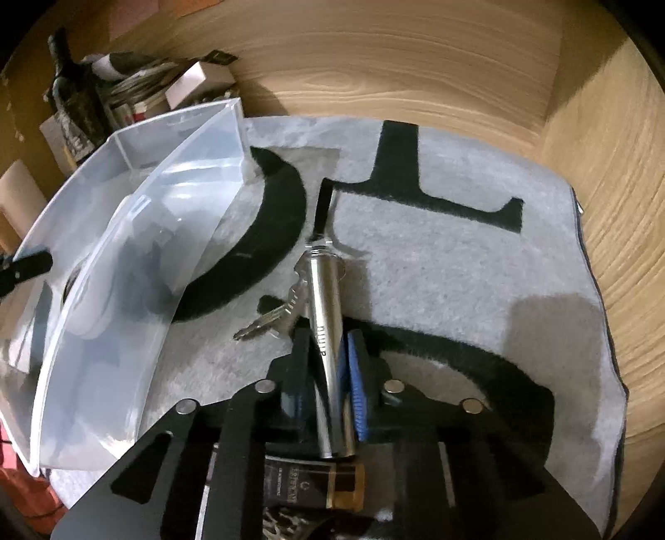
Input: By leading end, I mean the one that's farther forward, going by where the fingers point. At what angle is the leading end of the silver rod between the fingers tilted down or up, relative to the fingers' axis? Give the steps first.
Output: Ends: upper 321,246; lower 336,457
Axis, lower to upper (right, down, forward): (-0.08, -0.85, 0.52)
Fingers: (-0.03, -0.23, 0.97)
Result: Up by 45 deg.
